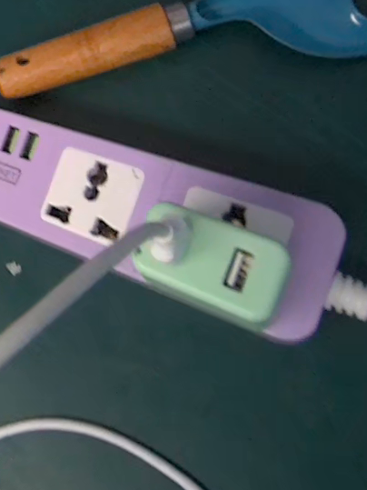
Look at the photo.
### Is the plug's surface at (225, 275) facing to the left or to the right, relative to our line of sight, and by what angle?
left by 7°

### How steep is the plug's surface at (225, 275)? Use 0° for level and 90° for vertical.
9°

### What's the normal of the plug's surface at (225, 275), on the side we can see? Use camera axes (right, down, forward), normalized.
(-0.16, -0.02, -0.99)

